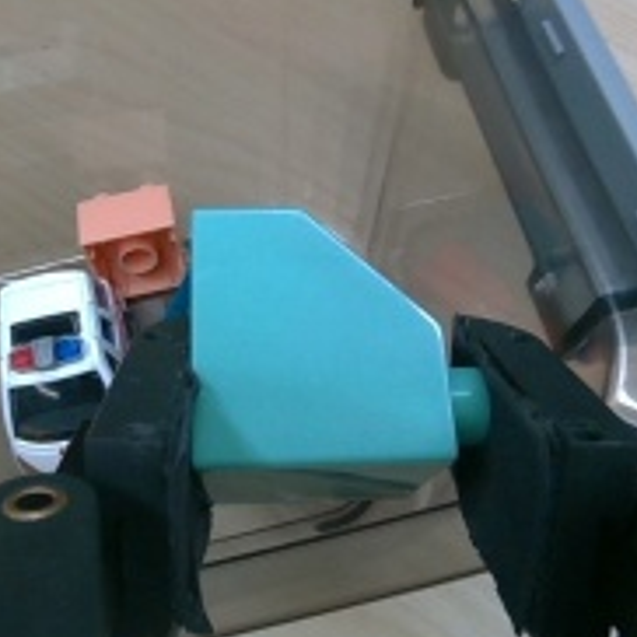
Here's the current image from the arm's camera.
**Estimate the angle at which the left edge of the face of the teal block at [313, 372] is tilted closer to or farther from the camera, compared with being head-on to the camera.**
Closer to the camera by 3°

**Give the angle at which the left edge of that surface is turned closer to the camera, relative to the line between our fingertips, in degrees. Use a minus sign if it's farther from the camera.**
-1

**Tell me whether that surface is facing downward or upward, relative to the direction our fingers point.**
Upward

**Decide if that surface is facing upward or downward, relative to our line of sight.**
Upward

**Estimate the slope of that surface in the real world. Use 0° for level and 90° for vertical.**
3°

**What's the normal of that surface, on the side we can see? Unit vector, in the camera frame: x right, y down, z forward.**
(0.05, -0.41, -0.91)

